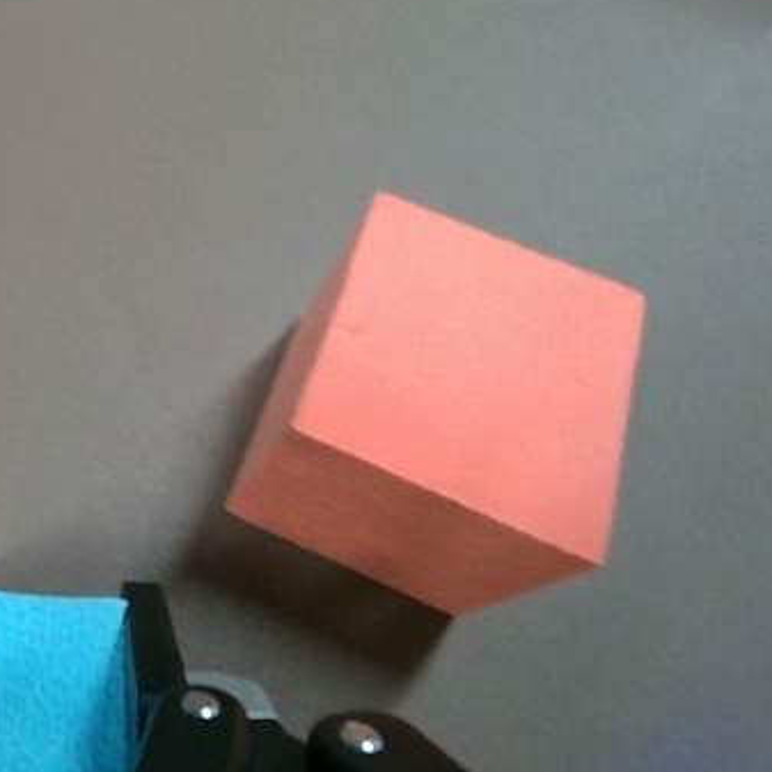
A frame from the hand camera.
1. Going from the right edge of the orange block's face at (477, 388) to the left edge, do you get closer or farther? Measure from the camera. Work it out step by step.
Normal (right, down, forward): [0.35, -0.40, -0.85]
Result: Closer
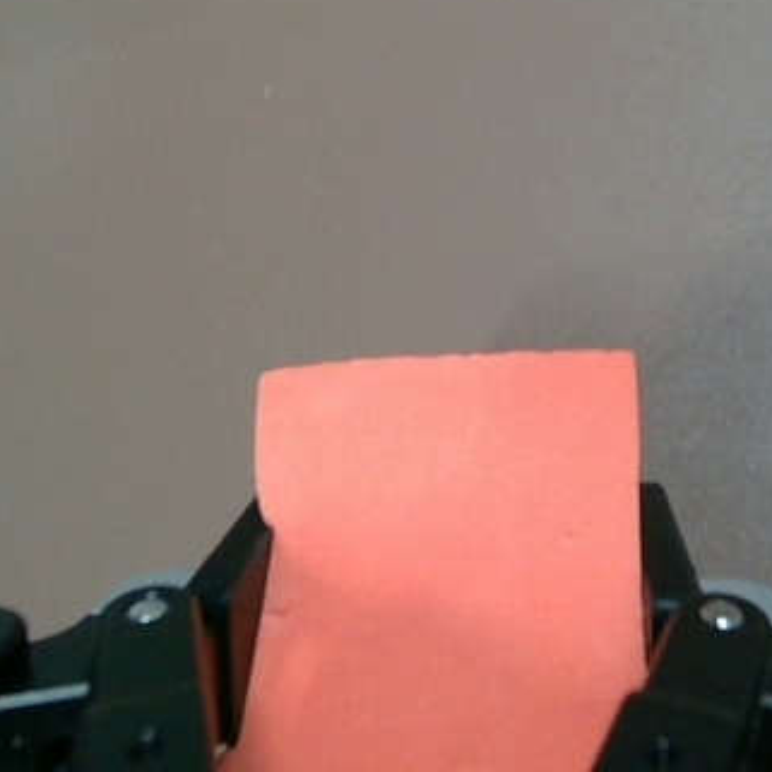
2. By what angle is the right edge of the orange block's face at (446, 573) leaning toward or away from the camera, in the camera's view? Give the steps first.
Normal (right, down, forward): [-0.25, -0.33, -0.91]
Result: 11 degrees toward the camera
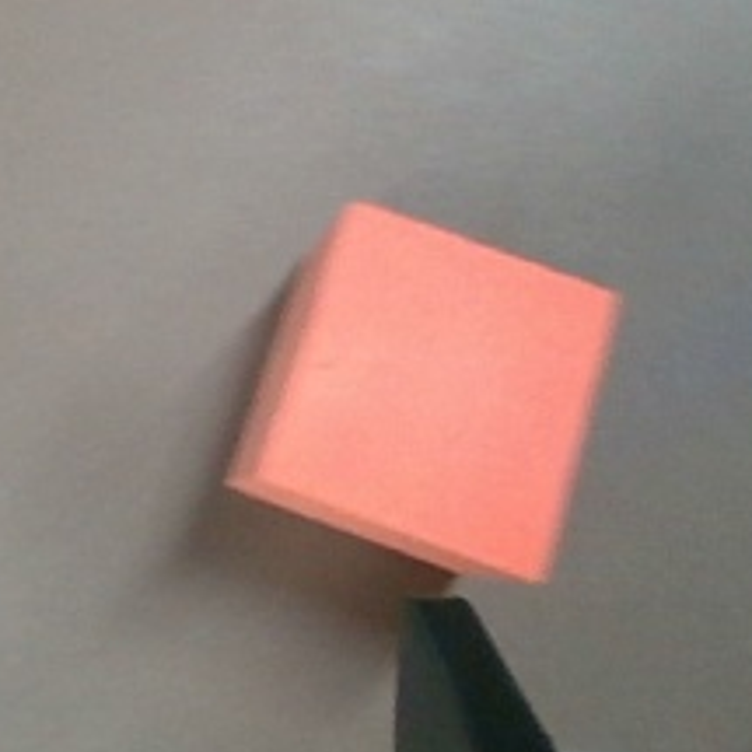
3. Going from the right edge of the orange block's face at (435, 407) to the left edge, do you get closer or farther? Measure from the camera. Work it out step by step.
Normal (right, down, forward): [0.20, -0.12, -0.97]
Result: Closer
